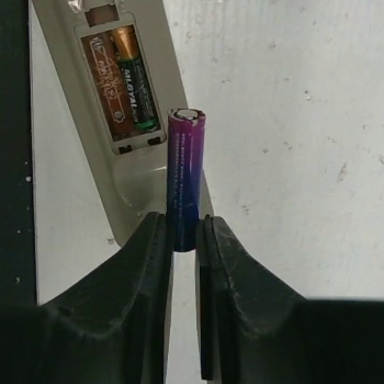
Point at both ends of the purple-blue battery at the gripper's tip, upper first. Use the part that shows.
(185, 109) and (182, 250)
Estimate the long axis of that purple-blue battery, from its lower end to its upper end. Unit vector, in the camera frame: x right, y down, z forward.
(0.02, -0.91, -0.42)
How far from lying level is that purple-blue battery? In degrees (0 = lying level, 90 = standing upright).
0°.
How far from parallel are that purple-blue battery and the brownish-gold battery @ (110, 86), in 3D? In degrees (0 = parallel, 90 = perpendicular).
14°.
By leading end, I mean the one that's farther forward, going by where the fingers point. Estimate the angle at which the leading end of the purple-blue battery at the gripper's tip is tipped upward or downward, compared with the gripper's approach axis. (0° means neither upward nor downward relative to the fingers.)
62° upward.
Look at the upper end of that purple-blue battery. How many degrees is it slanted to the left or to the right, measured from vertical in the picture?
1° to the right.
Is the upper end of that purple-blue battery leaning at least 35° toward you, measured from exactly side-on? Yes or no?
No.
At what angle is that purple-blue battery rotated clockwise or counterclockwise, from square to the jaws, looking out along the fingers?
1° clockwise.
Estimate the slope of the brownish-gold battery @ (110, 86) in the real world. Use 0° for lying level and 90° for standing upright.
1°.
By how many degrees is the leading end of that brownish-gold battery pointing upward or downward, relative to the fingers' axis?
64° upward.
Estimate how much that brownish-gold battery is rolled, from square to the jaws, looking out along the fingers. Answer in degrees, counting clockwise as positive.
-14
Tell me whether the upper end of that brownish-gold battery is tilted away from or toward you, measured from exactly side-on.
Toward me.
